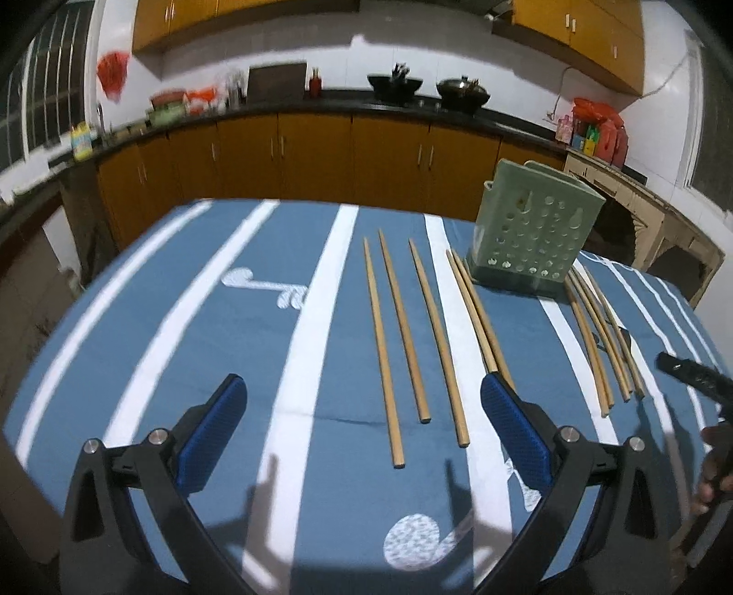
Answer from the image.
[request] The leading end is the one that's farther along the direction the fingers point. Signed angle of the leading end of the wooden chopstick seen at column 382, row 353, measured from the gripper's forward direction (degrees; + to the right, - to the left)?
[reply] -4
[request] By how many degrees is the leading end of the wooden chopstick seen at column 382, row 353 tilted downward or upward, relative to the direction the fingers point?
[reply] 25° upward
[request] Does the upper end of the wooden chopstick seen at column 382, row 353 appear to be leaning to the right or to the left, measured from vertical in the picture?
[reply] to the left
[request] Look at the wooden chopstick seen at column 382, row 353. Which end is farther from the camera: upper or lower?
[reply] the upper end
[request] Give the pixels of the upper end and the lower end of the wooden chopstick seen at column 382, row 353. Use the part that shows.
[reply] column 365, row 237 and column 399, row 468
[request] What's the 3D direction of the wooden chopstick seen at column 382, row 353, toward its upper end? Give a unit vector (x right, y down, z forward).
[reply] x=-0.08, y=-0.64, z=0.76
